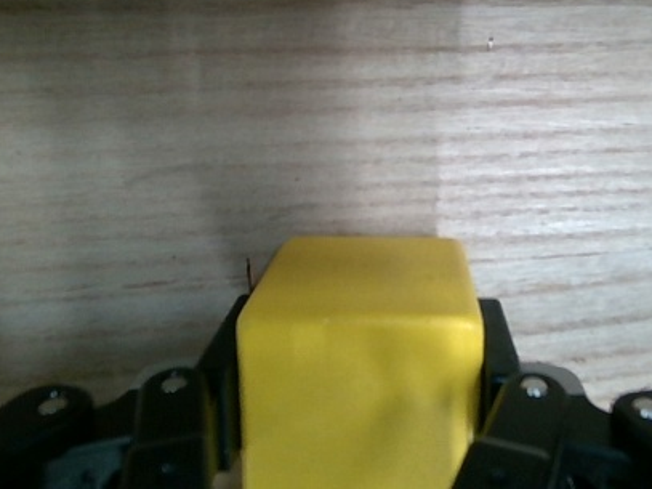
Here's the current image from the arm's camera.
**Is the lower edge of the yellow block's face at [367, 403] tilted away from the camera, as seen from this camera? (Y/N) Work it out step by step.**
Normal (right, down, forward): (-0.10, 0.31, -0.94)
Result: Y

